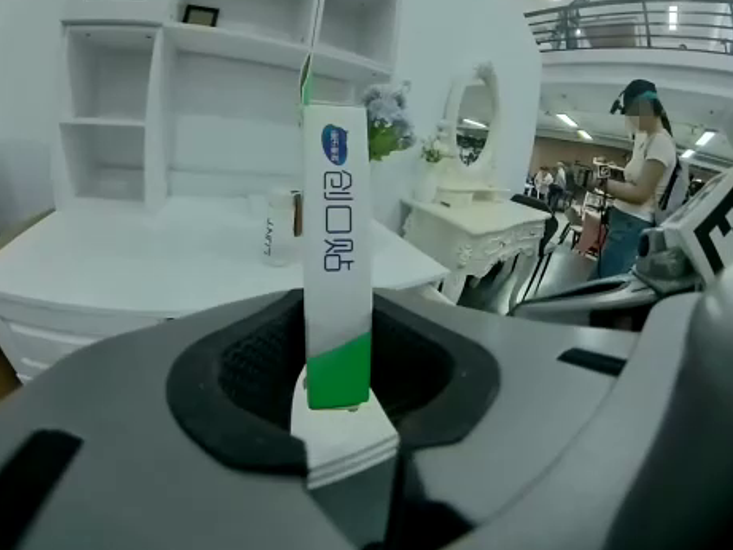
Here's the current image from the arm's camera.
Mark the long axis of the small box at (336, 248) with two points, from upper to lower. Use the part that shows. (333, 103) and (336, 408)
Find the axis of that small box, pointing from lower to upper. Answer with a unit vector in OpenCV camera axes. x=-0.01, y=-0.97, z=-0.23
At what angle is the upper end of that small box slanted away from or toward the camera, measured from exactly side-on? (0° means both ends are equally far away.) Toward the camera by 10°
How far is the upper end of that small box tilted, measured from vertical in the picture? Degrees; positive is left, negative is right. 1
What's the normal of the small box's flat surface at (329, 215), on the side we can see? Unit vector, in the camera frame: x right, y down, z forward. x=0.27, y=0.20, z=-0.94
